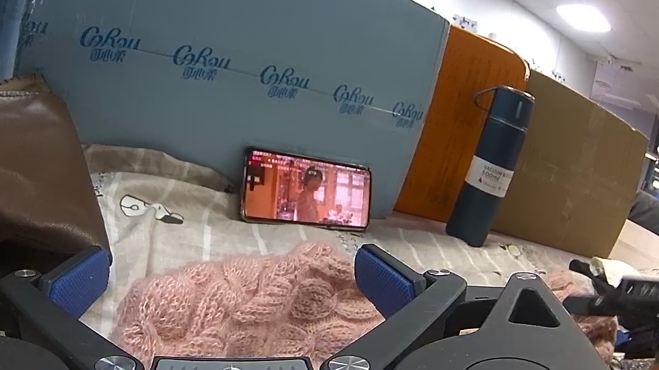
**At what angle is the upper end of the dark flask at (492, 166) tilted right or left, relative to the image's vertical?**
20° right.

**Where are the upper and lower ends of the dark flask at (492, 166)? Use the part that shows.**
(516, 89) and (462, 241)

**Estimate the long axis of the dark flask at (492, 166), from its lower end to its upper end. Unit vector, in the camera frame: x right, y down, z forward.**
(0.32, -0.92, -0.24)

